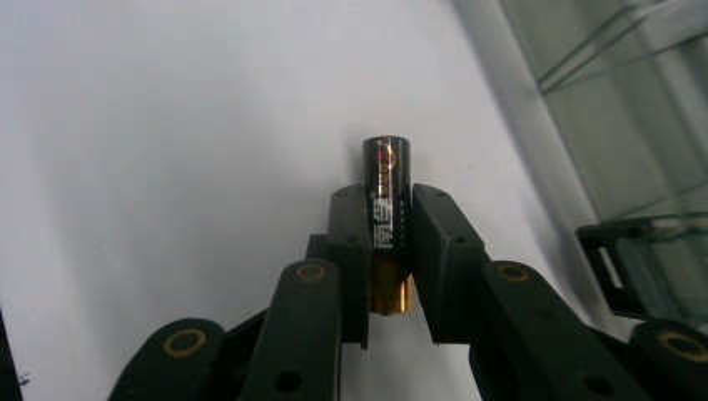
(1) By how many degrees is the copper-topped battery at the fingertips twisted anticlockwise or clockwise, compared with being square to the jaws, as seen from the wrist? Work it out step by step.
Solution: Ends: upper (386, 137); lower (392, 314)
Axis, lower to upper (right, down, forward): x=-0.04, y=-1.00, z=0.00
Fingers: x=-0.01, y=-0.31, z=0.95
Result: 3 degrees anticlockwise
